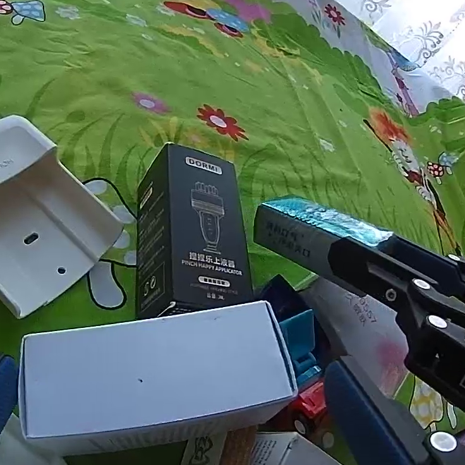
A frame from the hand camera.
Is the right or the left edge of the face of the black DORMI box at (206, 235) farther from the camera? Right.
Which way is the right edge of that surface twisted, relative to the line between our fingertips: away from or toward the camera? Away.
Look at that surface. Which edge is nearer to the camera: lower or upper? Lower.
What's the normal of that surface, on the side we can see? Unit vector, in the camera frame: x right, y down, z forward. (0.54, -0.48, -0.69)
